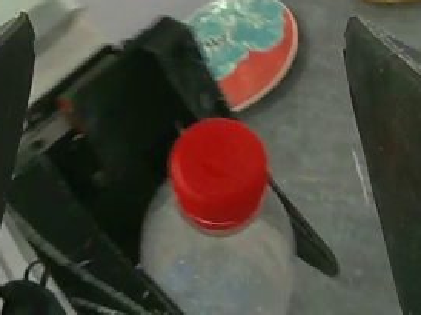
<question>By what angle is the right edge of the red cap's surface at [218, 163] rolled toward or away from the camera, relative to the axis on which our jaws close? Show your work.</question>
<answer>Normal (right, down, forward): [-0.02, -0.48, -0.88]
Line between the fingertips: [1.00, -0.01, 0.02]
Result: 2° toward the camera</answer>
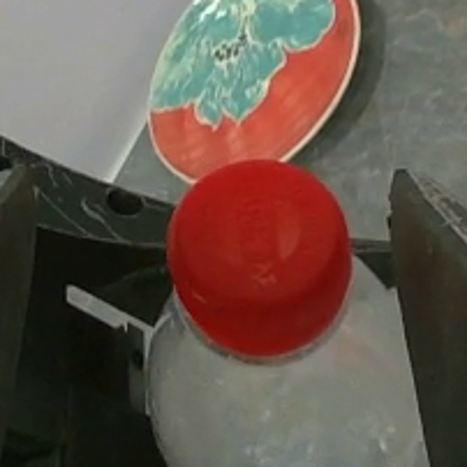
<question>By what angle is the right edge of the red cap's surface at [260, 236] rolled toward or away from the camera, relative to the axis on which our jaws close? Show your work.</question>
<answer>Normal (right, down, forward): [-0.01, -0.41, -0.91]
Line between the fingertips: [1.00, -0.01, 0.01]
Result: 1° toward the camera</answer>
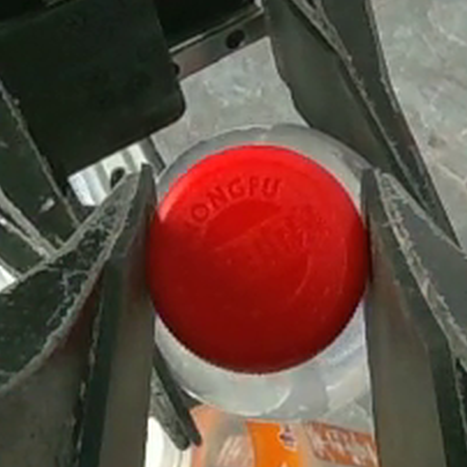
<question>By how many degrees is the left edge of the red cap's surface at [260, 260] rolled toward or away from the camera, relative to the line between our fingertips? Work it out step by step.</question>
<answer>Normal (right, down, forward): [-0.07, -0.05, -1.00]
Line between the fingertips: [1.00, 0.00, -0.04]
Result: 1° away from the camera</answer>
